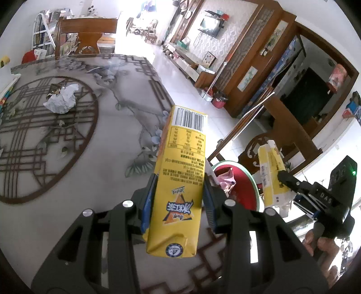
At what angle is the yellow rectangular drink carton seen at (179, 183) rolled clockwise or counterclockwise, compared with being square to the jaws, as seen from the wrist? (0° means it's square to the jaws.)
9° CW
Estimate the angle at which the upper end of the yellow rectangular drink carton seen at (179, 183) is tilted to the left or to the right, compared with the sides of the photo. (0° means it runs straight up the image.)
7° right
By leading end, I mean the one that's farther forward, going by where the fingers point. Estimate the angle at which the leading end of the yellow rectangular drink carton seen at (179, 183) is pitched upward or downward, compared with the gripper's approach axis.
46° up
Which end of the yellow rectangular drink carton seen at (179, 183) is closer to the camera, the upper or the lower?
lower
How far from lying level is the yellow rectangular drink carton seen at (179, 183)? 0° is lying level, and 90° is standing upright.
15°
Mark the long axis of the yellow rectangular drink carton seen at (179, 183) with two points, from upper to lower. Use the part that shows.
(188, 107) and (170, 257)
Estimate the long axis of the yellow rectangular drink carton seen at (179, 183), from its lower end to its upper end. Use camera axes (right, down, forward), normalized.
(0.11, -0.89, 0.44)
